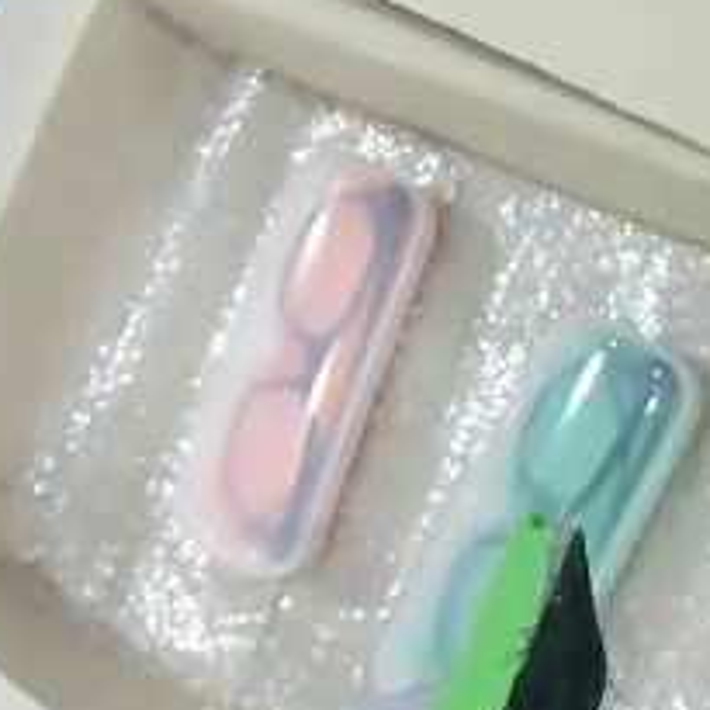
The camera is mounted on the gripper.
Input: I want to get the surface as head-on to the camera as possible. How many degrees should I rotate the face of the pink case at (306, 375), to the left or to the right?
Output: turn it right by 30 deg
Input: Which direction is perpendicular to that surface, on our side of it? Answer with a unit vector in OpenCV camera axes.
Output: x=-0.46, y=-0.14, z=-0.87
